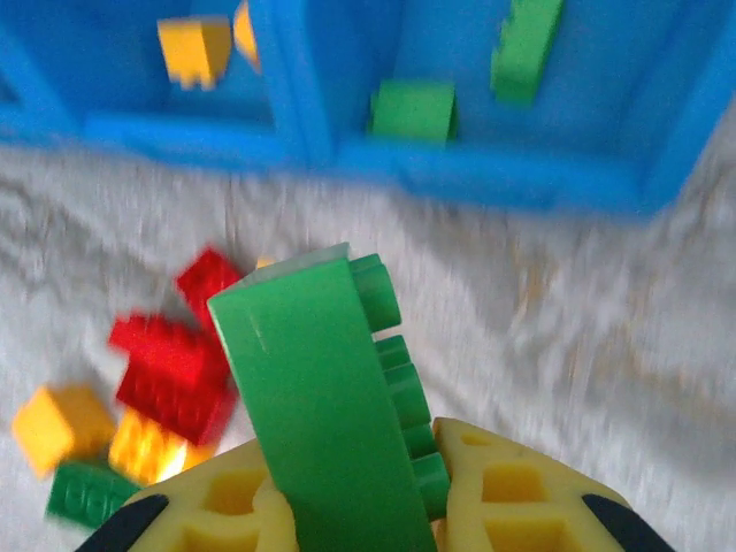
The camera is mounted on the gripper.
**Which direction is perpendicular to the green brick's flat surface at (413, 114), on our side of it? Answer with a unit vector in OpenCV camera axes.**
x=-0.24, y=-0.15, z=-0.96

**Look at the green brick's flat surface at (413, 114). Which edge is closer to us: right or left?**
The right edge

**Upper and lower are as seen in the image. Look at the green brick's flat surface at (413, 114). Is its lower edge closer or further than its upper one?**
Closer

